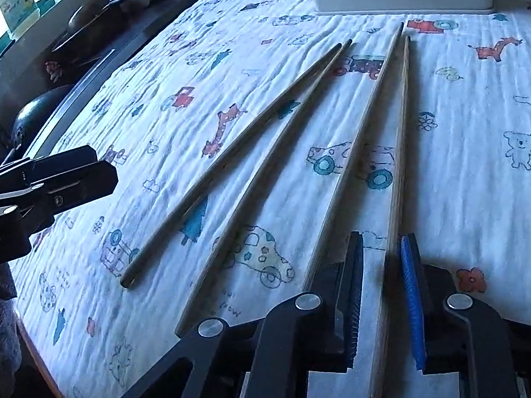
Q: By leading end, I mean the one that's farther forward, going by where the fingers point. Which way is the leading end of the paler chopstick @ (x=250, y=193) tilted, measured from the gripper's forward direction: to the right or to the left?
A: Right
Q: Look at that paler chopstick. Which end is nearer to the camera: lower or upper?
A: The lower end
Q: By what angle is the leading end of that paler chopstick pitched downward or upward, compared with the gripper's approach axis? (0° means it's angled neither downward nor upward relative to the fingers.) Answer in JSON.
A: {"direction": "up", "degrees": 39}
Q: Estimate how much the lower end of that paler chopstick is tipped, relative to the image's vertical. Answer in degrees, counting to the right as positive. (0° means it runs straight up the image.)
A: -30
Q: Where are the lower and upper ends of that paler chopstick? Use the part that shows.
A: (x=177, y=335) and (x=338, y=58)
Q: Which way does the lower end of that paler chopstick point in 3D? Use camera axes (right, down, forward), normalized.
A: x=-0.47, y=0.82, z=-0.34
